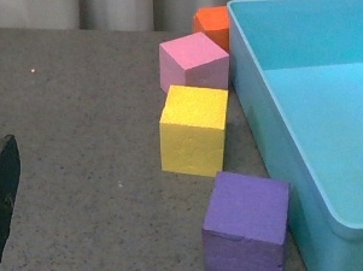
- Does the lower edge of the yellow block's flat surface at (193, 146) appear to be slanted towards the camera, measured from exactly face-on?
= no
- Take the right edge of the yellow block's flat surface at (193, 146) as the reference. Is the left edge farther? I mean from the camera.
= yes
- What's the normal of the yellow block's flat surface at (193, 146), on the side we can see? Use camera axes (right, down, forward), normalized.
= (-0.16, 0.69, -0.70)
